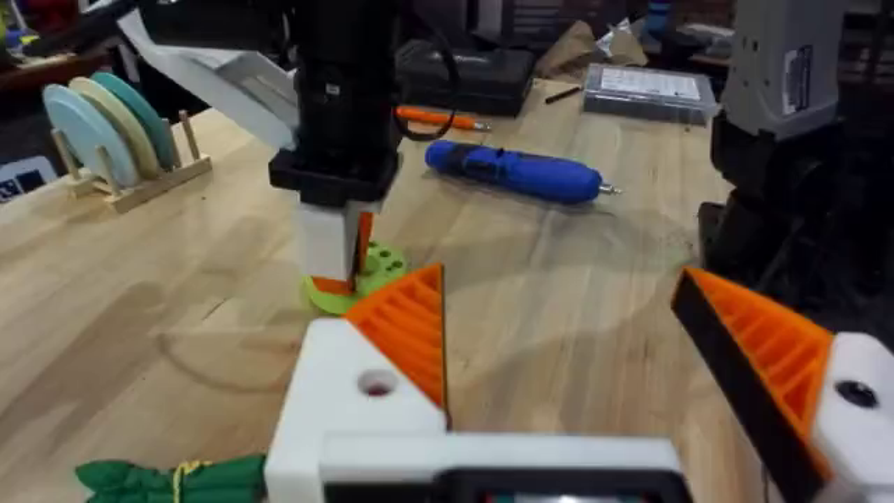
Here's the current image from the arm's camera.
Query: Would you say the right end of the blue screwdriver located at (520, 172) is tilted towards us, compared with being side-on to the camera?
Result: yes
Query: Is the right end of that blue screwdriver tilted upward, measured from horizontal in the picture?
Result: no
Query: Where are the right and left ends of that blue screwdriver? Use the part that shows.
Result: (620, 193) and (425, 152)
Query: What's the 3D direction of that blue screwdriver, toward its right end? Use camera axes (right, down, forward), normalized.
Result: (0.90, 0.25, -0.34)
